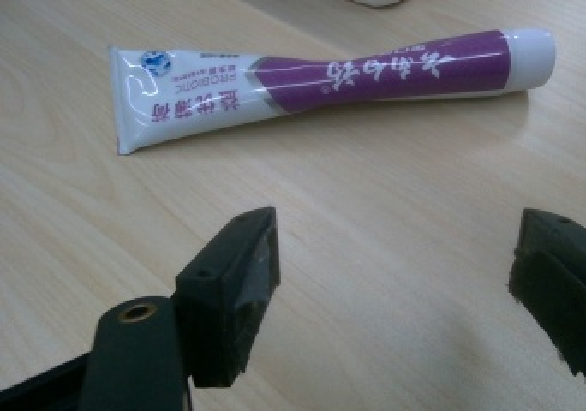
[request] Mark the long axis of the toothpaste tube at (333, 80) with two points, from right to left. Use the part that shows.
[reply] (554, 54) and (103, 108)
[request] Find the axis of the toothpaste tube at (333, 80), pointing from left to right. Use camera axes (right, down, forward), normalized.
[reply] [0.98, -0.13, -0.15]
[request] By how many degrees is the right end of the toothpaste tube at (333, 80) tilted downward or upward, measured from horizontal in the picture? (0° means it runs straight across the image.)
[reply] 7° up
